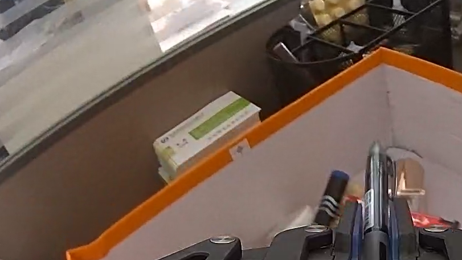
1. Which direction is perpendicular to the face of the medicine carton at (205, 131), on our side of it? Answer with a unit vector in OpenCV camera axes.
[-0.30, -0.74, -0.60]
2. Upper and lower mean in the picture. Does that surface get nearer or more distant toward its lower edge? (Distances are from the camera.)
Nearer.
